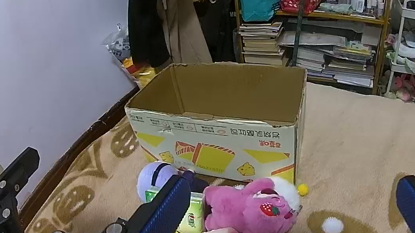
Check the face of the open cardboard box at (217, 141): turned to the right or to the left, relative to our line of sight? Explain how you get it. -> Normal (right, down, forward): [-0.38, 0.62, -0.69]
Result: to the left
